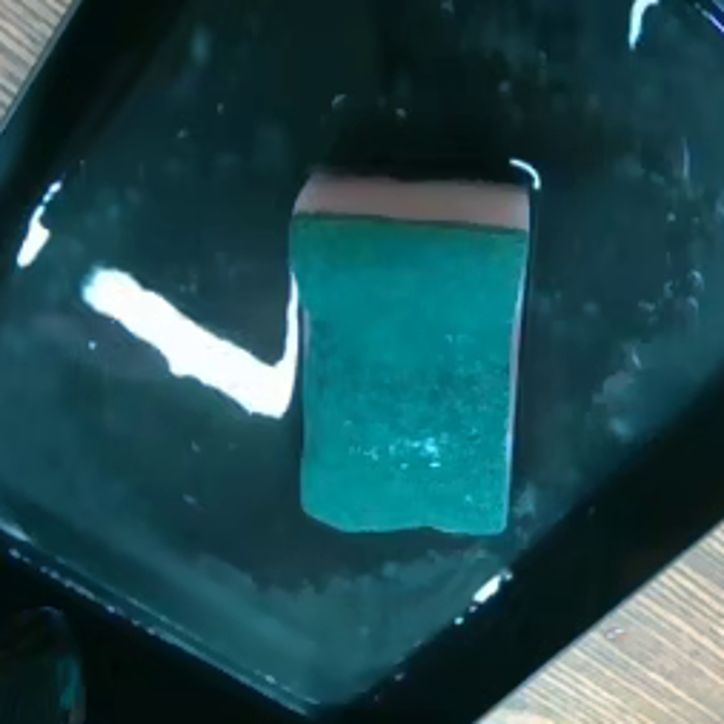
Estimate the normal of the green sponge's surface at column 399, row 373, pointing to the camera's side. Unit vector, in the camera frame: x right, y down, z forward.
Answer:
x=-0.14, y=0.50, z=-0.86
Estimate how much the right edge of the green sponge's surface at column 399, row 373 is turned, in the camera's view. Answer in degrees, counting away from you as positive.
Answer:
-7
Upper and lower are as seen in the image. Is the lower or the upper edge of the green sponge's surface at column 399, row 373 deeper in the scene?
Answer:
the lower edge
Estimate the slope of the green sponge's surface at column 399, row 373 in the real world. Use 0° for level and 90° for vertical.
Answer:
2 degrees
